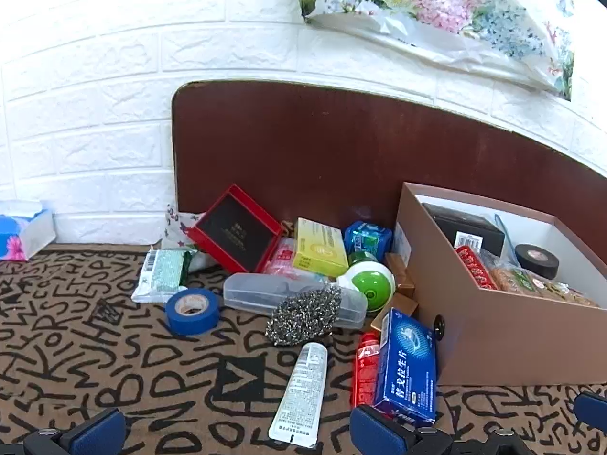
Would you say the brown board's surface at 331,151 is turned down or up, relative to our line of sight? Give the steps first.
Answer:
Normal (right, down, forward): [0.00, 0.35, -0.94]
Result: Down
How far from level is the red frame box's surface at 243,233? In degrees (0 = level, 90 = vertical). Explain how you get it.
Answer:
Normal (right, down, forward): [0.70, -0.56, -0.44]
Up: [0.10, -0.92, -0.39]
Result: 41 degrees
